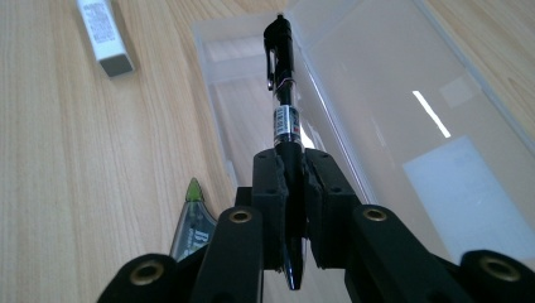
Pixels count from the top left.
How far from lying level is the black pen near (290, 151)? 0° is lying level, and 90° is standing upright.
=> 1°
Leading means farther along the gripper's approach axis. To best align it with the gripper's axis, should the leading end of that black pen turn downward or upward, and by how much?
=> Turn it 47° down
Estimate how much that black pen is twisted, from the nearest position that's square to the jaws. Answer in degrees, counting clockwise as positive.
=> -4
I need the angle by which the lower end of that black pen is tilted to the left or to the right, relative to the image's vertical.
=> 6° right
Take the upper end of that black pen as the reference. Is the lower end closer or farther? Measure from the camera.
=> Closer
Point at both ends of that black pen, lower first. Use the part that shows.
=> (303, 289) and (276, 15)
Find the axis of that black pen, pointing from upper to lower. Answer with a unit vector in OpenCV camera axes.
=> x=0.05, y=0.90, z=-0.42
